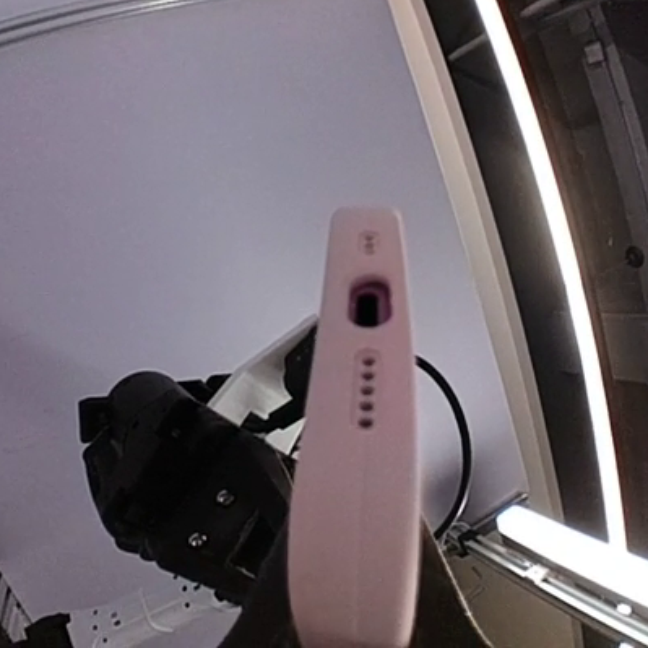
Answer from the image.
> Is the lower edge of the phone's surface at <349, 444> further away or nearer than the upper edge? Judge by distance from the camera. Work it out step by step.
Normal (right, down, forward): [-0.07, -0.65, -0.76]
Result: Nearer
